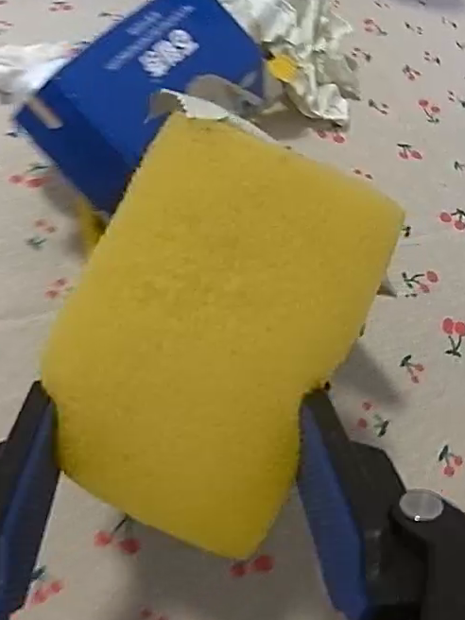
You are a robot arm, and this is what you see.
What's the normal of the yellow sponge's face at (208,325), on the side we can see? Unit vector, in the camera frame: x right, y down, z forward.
x=0.07, y=-0.13, z=-0.99
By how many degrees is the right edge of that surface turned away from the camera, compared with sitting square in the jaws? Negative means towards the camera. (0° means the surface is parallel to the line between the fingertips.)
-2
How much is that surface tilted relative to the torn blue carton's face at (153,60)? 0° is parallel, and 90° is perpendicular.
32 deg
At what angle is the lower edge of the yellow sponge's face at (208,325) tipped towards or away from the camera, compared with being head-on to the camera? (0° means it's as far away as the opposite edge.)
Towards the camera by 6 deg
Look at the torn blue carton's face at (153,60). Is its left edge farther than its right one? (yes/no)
No
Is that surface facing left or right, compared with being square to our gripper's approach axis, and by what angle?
Right by 34 deg
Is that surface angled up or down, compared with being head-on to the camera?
Up
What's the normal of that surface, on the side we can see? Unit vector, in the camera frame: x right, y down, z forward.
x=0.60, y=-0.11, z=-0.80
